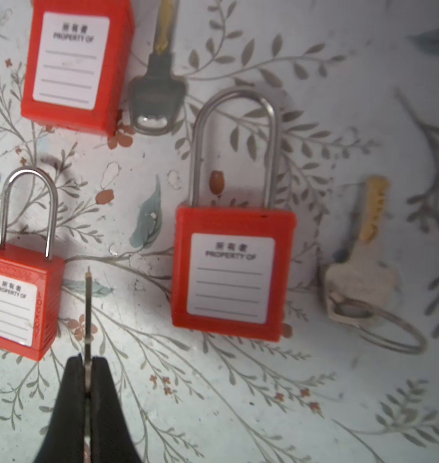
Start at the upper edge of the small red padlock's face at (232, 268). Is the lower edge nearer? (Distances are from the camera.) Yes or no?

No

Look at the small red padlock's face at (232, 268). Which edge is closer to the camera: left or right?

Left

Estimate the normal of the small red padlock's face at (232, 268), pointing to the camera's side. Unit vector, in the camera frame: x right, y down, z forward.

[0.17, 0.18, -0.97]

